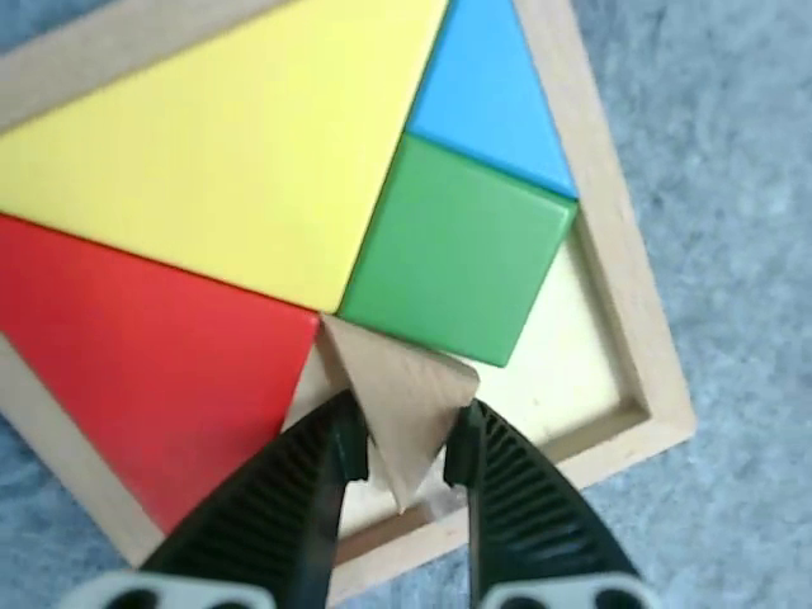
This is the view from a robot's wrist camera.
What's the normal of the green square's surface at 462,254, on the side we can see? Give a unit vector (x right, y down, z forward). [0.11, 0.30, -0.95]
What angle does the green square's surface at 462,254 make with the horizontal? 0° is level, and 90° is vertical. 4°
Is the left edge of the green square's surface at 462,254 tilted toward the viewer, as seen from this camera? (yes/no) Yes
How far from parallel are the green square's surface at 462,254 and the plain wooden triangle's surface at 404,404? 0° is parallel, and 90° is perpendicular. 2°
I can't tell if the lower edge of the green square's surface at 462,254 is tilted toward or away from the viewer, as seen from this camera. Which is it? Away from the viewer
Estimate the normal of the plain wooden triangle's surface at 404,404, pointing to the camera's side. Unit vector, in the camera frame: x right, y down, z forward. [0.12, 0.34, -0.93]
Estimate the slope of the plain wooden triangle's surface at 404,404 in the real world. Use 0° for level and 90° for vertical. 3°
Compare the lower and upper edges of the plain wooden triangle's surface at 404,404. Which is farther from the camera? The lower edge
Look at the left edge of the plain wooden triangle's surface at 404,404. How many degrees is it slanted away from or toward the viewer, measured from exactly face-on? 8° toward the viewer
